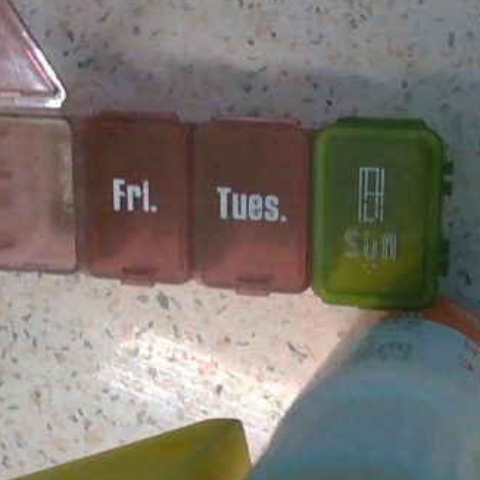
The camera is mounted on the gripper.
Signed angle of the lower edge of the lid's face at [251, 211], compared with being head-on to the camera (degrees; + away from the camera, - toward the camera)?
6

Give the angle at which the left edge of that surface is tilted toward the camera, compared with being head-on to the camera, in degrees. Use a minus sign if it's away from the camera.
-24

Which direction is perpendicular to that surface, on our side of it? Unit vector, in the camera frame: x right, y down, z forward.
(-0.41, 0.15, -0.90)

